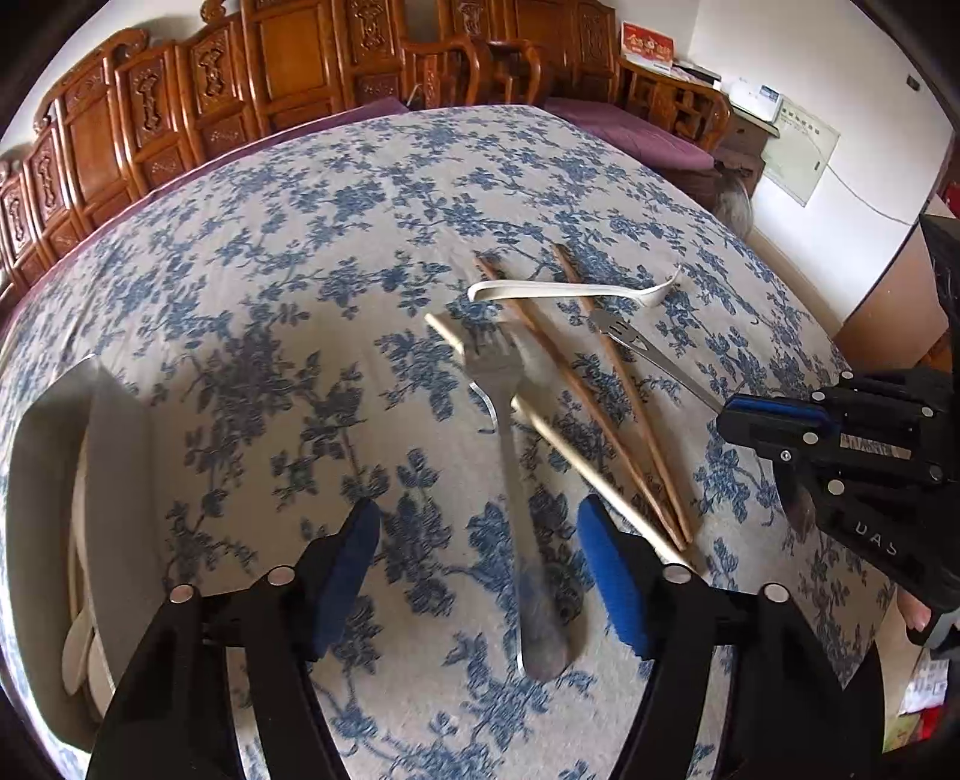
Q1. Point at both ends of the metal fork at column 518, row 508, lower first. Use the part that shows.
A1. column 547, row 681 and column 485, row 333

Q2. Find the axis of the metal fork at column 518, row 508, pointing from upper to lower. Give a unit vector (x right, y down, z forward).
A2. [0.13, 0.82, -0.55]

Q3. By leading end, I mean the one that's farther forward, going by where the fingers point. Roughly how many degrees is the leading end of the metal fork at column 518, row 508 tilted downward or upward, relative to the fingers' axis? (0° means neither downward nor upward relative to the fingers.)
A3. up by 44 deg

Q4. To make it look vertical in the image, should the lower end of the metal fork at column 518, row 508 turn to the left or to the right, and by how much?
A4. turn it left by 10 deg

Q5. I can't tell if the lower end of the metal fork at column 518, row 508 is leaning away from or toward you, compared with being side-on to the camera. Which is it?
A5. toward

